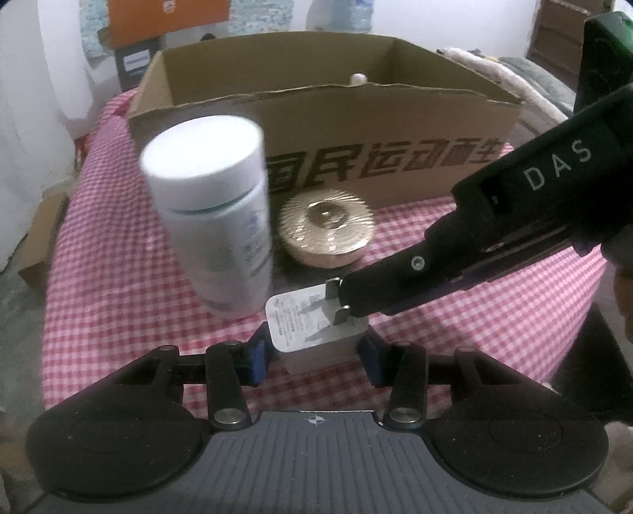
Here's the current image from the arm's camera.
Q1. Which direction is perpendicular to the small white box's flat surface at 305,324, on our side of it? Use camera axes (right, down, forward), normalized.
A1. [0.00, -0.53, -0.85]

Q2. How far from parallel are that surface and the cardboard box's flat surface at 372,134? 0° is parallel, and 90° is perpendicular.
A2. 88°

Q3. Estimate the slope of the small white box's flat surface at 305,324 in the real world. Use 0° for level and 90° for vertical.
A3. 6°

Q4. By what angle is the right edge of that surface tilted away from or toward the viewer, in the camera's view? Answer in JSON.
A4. {"direction": "toward", "degrees": 2}

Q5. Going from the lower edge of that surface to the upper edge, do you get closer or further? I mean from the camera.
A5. further

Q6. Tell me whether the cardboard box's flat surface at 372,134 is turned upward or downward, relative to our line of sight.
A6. down

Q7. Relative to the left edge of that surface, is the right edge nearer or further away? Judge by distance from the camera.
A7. further away

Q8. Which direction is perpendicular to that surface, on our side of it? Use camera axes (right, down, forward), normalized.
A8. [0.37, 0.77, -0.52]

